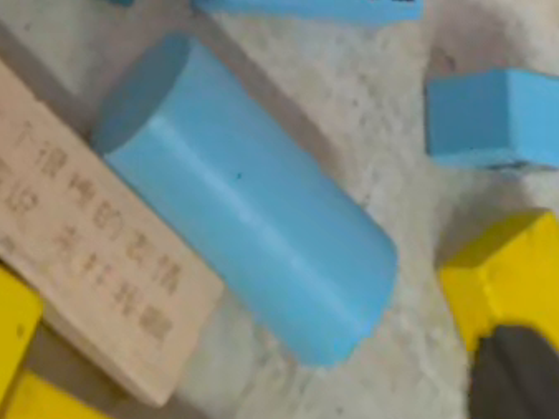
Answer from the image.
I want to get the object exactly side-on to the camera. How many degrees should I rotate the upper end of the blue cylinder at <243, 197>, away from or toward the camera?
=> Turn it away from the camera by 25°
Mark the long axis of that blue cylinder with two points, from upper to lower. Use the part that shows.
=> <129, 69> and <368, 336>
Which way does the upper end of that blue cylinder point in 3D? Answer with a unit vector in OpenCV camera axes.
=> x=-0.64, y=-0.63, z=-0.45
